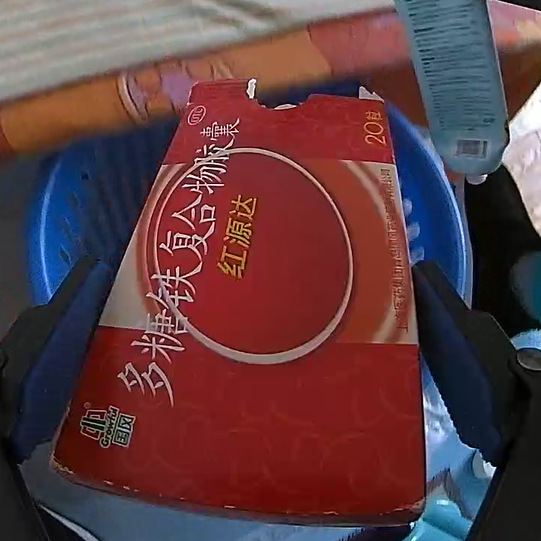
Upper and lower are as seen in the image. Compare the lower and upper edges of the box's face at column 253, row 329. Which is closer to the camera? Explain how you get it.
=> Normal (right, down, forward): x=-0.04, y=-0.54, z=-0.84
Result: lower
